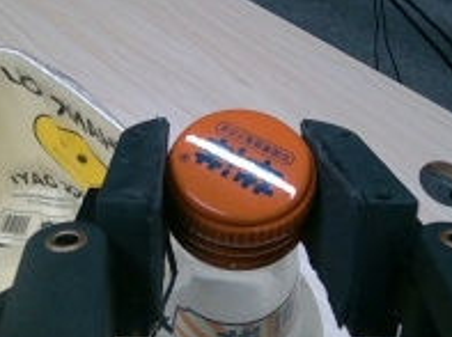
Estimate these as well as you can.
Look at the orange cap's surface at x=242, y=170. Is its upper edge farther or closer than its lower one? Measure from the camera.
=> Farther.
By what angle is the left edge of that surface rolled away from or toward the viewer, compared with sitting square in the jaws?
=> 0 degrees.
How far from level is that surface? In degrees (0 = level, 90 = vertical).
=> 6 degrees.
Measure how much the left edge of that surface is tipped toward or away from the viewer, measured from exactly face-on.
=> 7 degrees toward the viewer.
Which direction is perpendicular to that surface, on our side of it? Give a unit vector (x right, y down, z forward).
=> (0.06, -0.66, -0.75)
